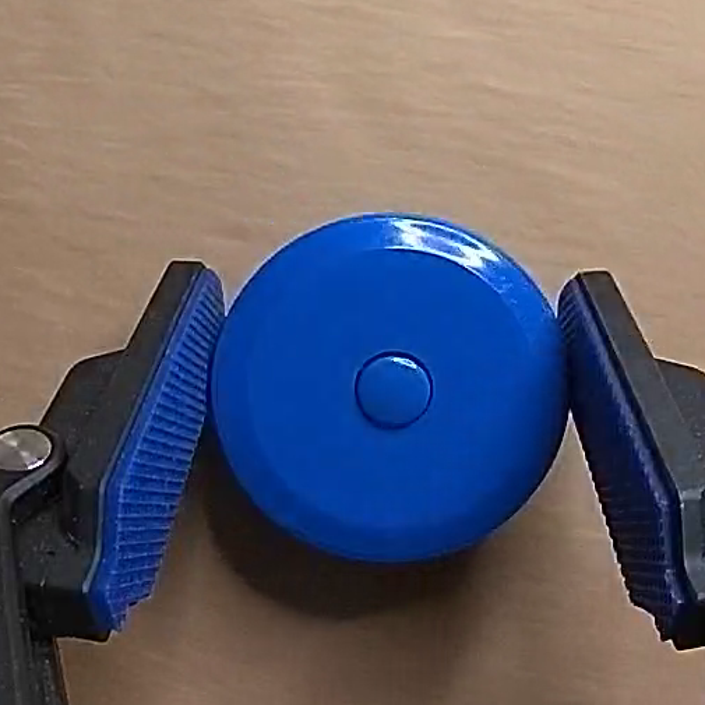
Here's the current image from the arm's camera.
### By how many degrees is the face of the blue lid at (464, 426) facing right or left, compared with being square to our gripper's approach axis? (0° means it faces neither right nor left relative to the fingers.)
Right by 1°.

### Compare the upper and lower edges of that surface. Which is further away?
Lower.

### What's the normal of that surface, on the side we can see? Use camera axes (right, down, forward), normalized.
x=-0.02, y=0.08, z=-1.00

